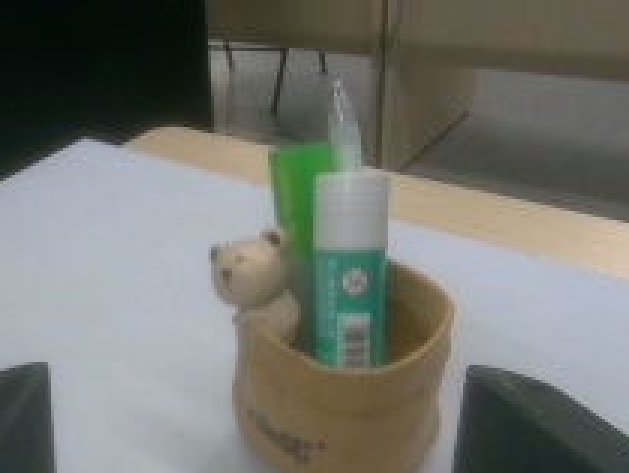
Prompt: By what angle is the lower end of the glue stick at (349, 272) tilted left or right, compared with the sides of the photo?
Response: 2 degrees left

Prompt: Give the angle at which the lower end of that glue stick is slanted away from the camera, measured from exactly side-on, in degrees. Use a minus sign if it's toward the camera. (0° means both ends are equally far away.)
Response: 5

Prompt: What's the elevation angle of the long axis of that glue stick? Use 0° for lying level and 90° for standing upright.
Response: 61 degrees

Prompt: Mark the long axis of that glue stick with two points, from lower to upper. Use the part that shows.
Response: (346, 366) and (353, 174)

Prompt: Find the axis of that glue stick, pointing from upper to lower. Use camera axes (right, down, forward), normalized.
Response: [-0.01, 1.00, 0.04]

